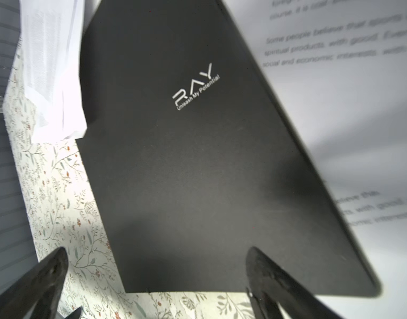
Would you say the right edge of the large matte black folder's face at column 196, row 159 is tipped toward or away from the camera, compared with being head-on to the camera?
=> Toward the camera.
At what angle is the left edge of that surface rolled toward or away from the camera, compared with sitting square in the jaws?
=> Away from the camera by 40 degrees.
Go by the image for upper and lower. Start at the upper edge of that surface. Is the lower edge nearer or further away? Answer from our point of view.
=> Further away.
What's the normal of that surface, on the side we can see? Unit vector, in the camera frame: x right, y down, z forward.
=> (-0.43, 0.16, -0.89)
